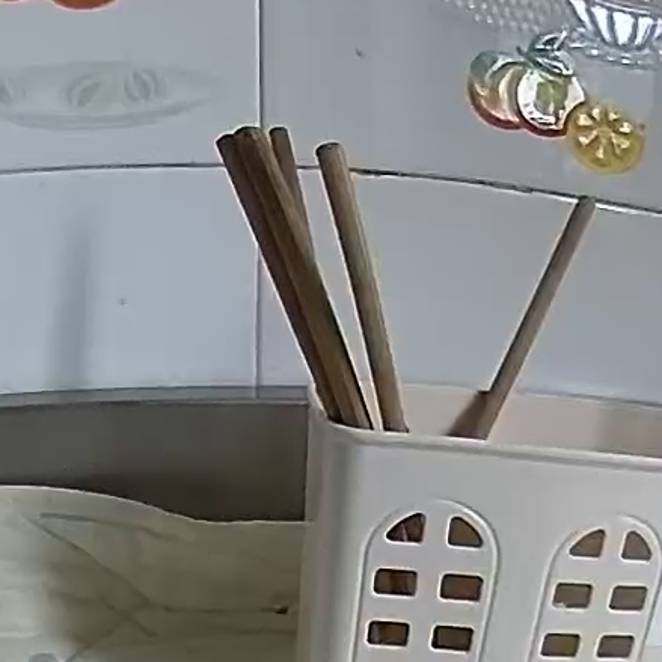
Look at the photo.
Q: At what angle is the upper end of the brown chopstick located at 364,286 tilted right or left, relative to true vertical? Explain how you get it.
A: Ends: upper 329,143; lower 395,431
Axis, lower to upper (right, down, forward): x=-0.19, y=-0.80, z=-0.58
Up: x=0.06, y=-0.98, z=-0.18
Result: left by 14°
